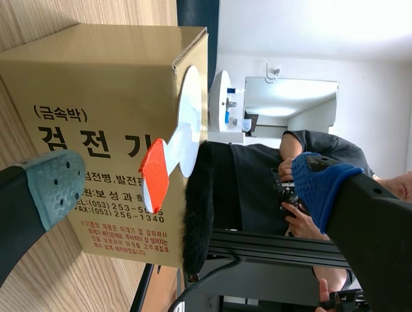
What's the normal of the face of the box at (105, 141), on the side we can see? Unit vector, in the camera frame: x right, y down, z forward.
[-0.19, 0.57, -0.80]
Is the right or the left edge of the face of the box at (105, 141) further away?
the left edge
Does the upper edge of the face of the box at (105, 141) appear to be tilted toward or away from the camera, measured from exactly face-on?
toward the camera
